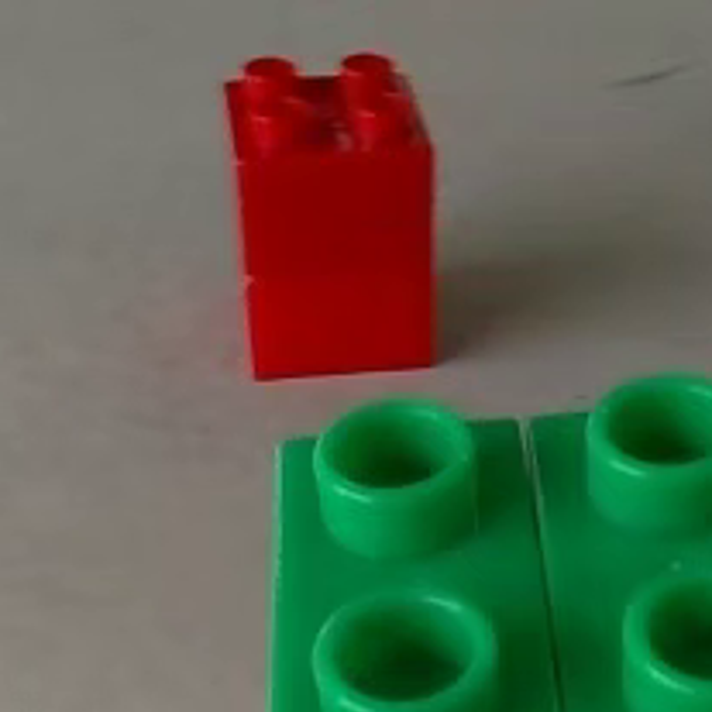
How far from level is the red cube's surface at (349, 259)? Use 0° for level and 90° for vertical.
83 deg

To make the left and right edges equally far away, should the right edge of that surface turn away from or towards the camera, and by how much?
Turn it towards the camera by 1 deg

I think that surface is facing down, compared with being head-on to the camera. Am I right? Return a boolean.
True

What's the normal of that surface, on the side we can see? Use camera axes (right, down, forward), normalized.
(0.02, 0.40, -0.92)

